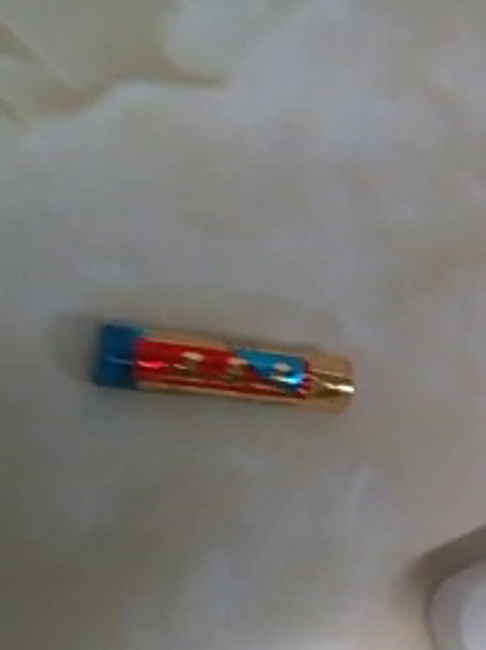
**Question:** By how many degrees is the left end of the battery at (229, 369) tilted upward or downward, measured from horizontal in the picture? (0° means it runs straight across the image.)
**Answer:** Upward by 7°

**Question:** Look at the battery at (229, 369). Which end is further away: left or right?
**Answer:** The right end

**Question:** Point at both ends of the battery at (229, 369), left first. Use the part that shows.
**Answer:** (96, 353) and (354, 383)

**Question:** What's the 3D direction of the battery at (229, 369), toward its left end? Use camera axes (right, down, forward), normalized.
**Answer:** [-0.96, -0.12, -0.26]

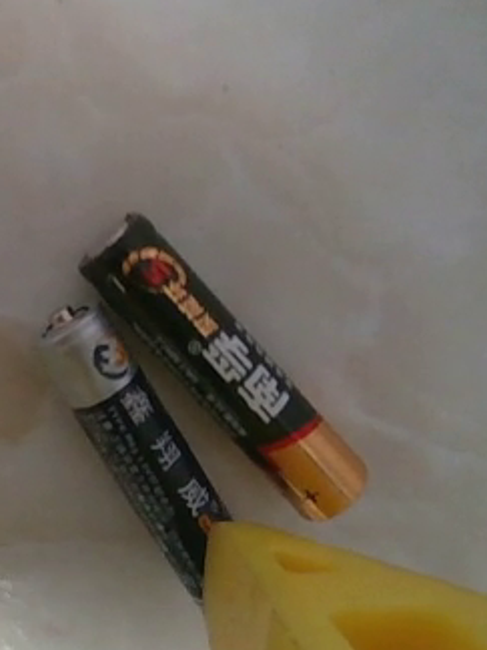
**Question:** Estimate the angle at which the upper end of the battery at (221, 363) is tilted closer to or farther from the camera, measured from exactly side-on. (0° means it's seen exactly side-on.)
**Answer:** Closer to the camera by 20°

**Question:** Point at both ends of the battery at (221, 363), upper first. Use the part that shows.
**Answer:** (106, 233) and (348, 506)

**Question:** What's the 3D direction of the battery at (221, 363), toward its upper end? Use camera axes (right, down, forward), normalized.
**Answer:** [-0.62, -0.72, -0.30]

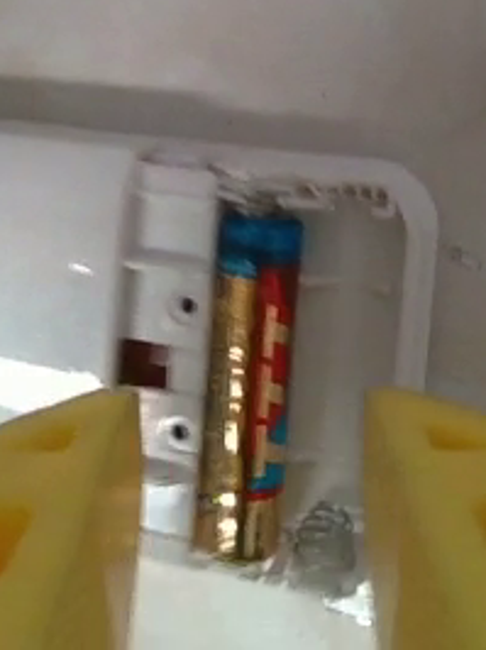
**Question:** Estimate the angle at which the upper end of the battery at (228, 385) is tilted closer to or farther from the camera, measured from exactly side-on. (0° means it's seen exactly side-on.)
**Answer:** Closer to the camera by 19°

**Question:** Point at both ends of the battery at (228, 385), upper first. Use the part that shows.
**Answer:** (238, 227) and (217, 558)

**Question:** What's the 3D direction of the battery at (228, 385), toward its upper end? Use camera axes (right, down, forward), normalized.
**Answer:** [0.06, -0.96, -0.27]

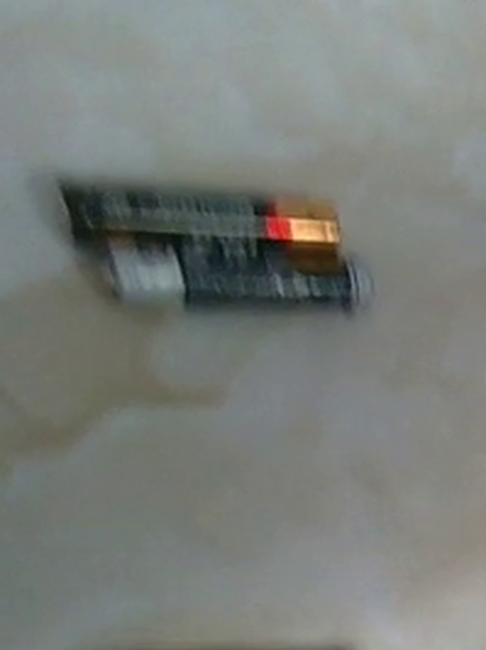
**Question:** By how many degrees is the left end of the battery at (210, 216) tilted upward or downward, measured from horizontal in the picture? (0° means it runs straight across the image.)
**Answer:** Upward by 4°

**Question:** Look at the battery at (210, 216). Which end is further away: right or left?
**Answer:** The right end

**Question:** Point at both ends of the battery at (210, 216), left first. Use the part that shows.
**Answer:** (63, 204) and (340, 226)

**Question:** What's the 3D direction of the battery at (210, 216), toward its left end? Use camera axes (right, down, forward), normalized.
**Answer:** [-0.97, 0.05, -0.25]

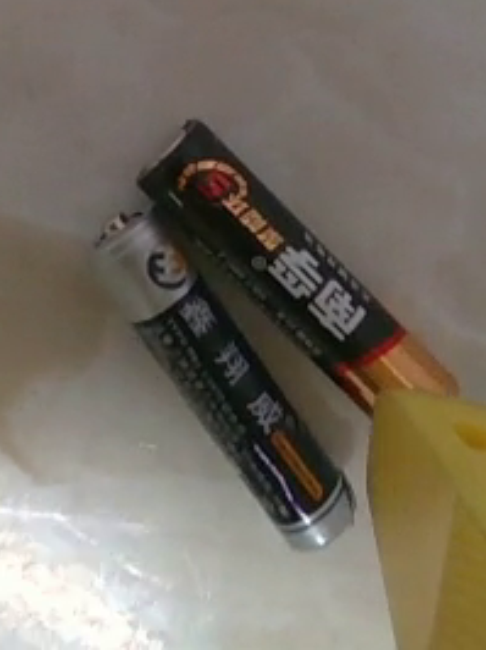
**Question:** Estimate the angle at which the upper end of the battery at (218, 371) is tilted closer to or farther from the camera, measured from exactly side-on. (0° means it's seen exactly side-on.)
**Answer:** Closer to the camera by 20°

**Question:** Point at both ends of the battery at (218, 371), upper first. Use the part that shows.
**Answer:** (113, 220) and (335, 538)

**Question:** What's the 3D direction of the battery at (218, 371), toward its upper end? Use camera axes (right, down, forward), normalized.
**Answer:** [-0.54, -0.78, -0.32]

